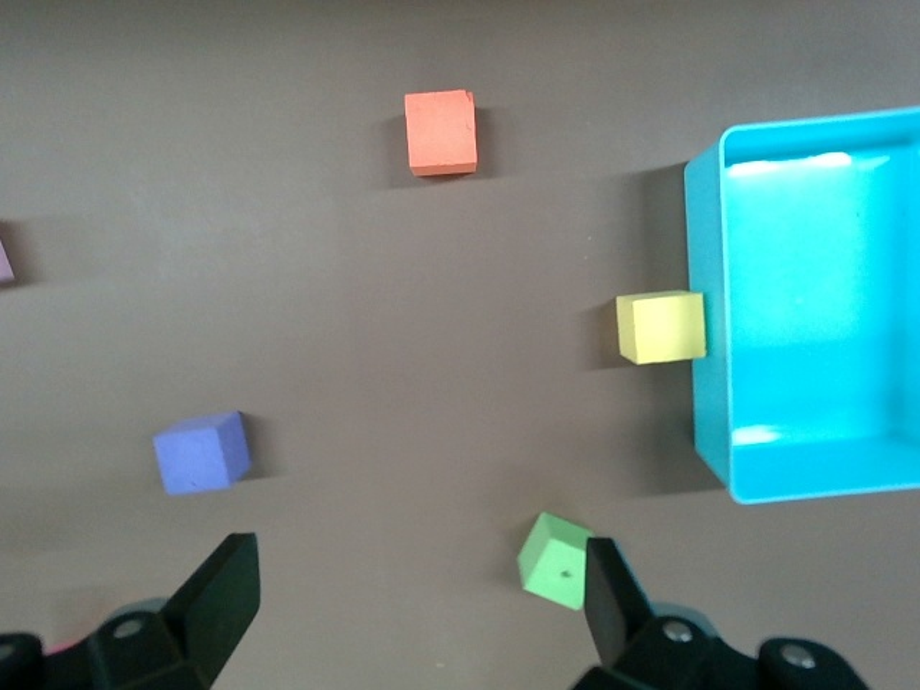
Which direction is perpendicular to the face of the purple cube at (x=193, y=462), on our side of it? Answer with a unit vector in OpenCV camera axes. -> (0.01, 0.13, -0.99)
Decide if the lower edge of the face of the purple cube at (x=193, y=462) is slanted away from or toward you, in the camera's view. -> away
